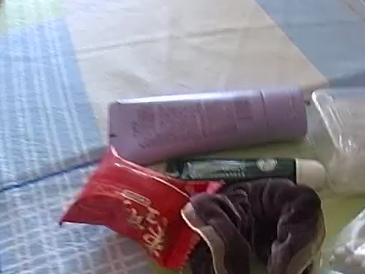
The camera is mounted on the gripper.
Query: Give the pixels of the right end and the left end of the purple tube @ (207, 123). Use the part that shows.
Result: (306, 111) and (108, 138)
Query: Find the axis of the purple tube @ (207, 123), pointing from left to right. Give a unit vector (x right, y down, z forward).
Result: x=0.98, y=-0.15, z=-0.16
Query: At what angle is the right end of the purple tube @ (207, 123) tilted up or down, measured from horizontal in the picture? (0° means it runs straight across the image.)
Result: Up by 8°
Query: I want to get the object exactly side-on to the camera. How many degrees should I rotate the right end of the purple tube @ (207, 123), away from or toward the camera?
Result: Turn it away from the camera by 7°
